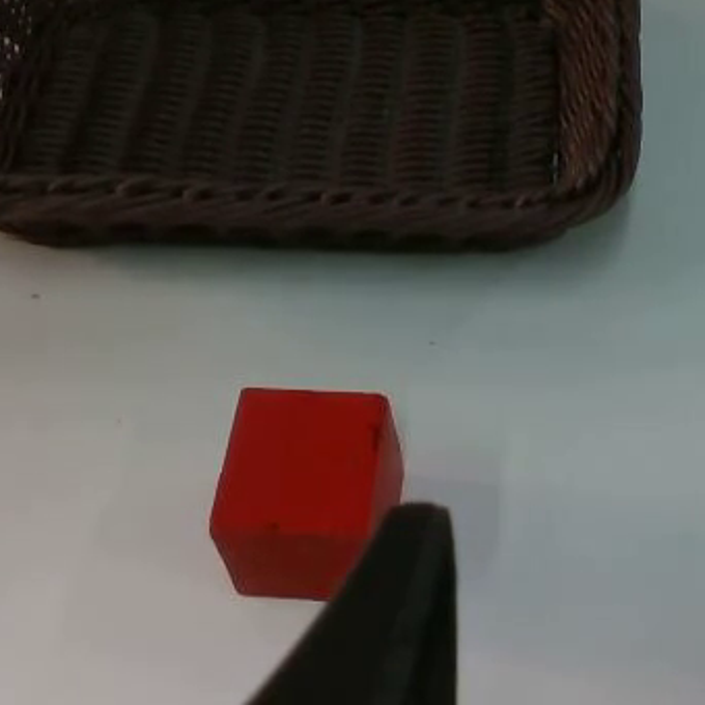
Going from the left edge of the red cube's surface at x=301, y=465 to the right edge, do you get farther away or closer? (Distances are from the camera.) closer
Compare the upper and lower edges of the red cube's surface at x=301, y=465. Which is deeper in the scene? upper
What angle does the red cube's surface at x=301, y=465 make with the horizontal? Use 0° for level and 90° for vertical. 3 degrees
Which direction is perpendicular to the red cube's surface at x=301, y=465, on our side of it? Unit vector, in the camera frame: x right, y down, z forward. [-0.17, -0.54, -0.83]
